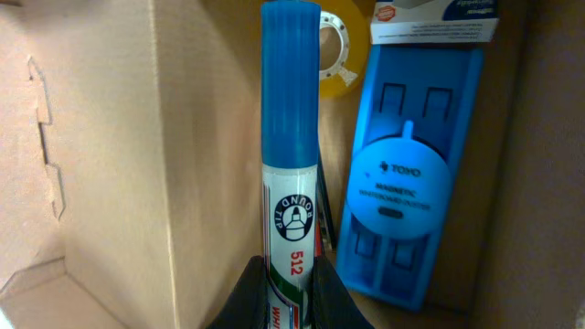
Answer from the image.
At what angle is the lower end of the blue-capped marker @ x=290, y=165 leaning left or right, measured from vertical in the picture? Left by 1°.
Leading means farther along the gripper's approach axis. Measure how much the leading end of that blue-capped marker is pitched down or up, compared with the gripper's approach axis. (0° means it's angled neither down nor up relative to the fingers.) Up by 75°.
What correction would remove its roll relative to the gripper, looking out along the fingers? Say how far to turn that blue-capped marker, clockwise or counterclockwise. 0°.
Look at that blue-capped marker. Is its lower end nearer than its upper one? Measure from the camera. No.
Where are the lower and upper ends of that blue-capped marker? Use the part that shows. x=288, y=328 and x=292, y=1
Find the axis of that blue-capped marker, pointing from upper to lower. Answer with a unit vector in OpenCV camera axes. x=-0.02, y=0.98, z=0.20
